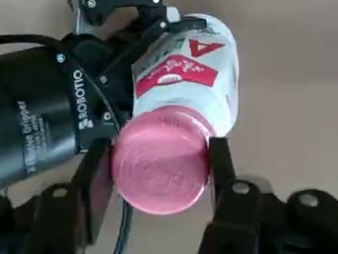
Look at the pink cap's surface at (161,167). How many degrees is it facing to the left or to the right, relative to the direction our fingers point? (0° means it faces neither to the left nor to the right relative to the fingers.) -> 0°
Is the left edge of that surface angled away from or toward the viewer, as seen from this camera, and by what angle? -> 4° away
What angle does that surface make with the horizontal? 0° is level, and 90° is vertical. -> 12°
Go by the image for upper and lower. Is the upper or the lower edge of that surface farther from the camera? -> Lower
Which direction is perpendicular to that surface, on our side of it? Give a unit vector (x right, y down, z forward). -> x=-0.04, y=0.27, z=-0.96
